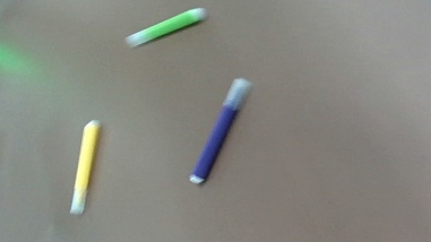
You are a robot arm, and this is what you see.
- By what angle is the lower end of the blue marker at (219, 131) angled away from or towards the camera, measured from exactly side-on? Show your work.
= Ends: lower (196, 183); upper (243, 78)
Axis, upper to lower (right, down, forward): [-0.42, 0.91, -0.03]
Result: 1 deg towards
